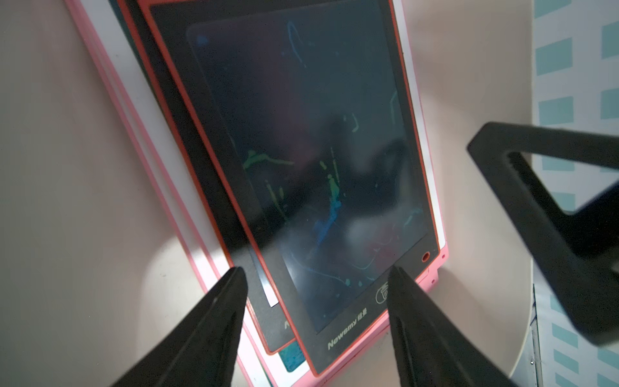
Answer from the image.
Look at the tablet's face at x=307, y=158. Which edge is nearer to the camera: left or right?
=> Left
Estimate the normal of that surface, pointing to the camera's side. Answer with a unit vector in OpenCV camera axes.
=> x=0.46, y=0.06, z=-0.88
